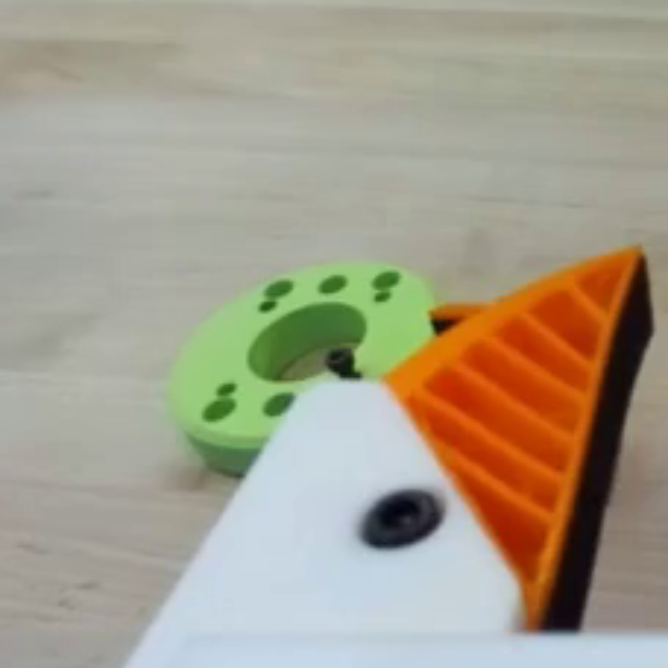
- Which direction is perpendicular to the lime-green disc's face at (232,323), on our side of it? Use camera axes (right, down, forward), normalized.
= x=-0.32, y=-0.70, z=-0.63
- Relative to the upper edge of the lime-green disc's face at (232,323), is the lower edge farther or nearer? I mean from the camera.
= nearer
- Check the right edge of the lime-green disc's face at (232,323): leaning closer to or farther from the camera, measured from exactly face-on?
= closer
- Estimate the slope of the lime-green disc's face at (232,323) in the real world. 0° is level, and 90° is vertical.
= 0 degrees
